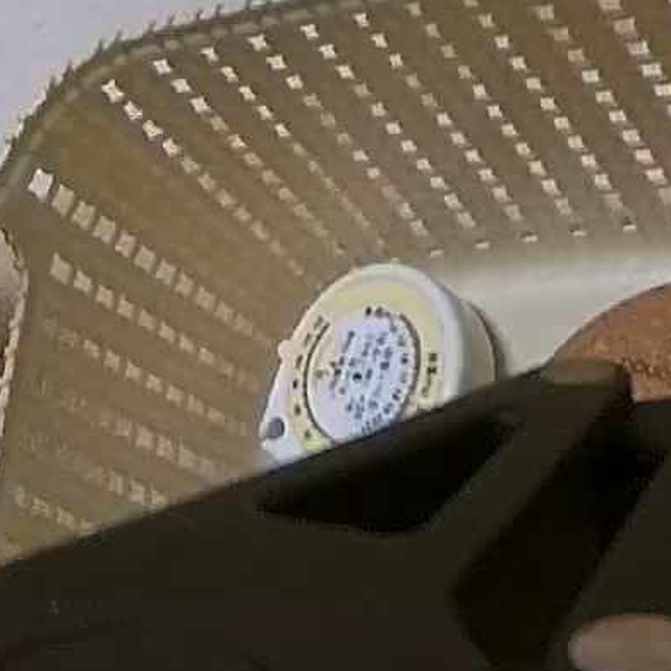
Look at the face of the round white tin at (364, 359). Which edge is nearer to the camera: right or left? the right edge
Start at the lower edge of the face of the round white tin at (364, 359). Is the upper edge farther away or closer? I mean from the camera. farther away
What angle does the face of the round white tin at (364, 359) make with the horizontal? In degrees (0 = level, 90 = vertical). 5°
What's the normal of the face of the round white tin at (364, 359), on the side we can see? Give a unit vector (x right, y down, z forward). x=-0.60, y=-0.38, z=-0.70
